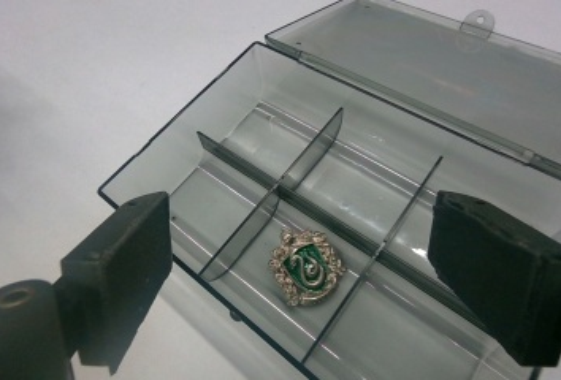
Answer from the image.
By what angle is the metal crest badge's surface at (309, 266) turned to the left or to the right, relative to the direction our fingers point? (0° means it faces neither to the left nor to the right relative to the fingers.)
8 degrees right

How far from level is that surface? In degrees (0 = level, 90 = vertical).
23 degrees

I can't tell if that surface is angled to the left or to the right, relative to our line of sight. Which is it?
right

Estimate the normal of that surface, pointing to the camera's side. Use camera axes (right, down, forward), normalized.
[0.17, -0.18, -0.97]

